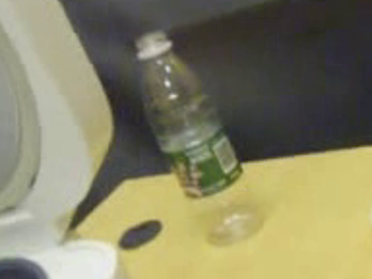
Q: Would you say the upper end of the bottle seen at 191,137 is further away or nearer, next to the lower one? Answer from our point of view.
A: Nearer
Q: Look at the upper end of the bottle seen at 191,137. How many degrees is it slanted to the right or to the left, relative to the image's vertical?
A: 24 deg left
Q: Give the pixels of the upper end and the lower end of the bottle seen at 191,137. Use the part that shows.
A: 148,33 and 240,239
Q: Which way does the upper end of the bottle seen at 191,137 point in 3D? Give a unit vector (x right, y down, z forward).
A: [-0.38, -0.91, -0.17]
